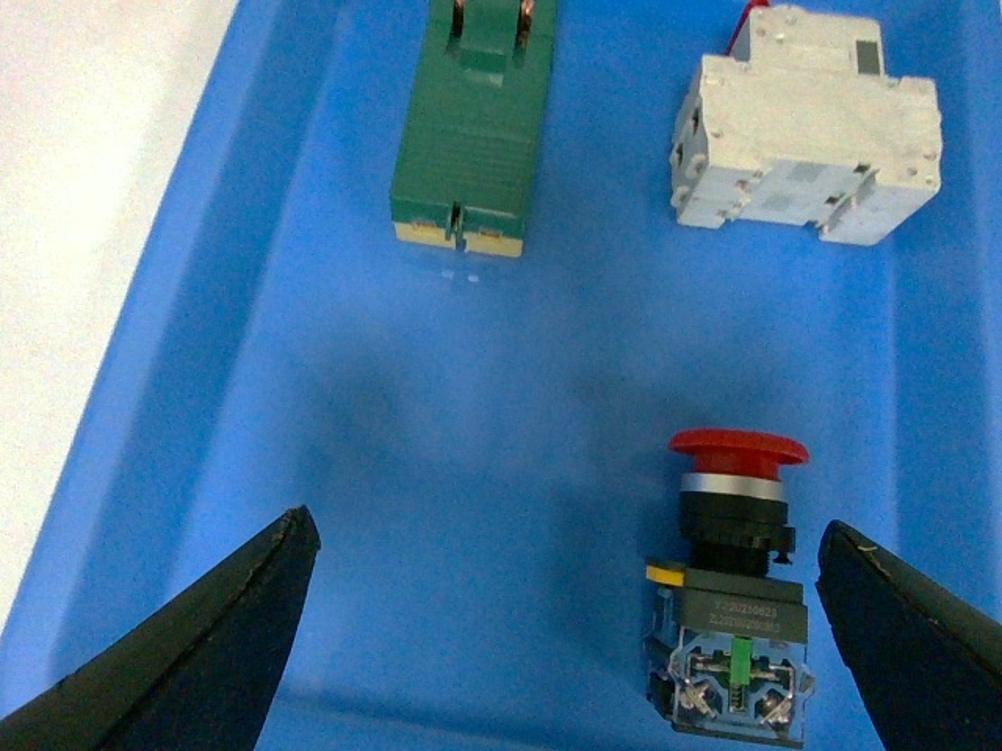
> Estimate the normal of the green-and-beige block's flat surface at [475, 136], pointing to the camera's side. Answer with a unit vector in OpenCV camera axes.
[0.04, -0.28, -0.96]
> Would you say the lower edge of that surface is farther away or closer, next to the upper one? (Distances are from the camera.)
Closer.
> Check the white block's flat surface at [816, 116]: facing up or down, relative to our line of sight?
Up.
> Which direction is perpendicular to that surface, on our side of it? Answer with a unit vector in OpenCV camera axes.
[0.03, -0.29, -0.96]
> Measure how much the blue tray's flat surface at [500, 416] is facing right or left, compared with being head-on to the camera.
Right by 2°.
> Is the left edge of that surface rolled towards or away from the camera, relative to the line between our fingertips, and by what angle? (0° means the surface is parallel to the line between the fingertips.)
0°.
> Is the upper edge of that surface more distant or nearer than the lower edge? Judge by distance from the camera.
More distant.
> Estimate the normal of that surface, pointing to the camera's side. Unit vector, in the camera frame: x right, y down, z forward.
[0.03, -0.29, -0.96]
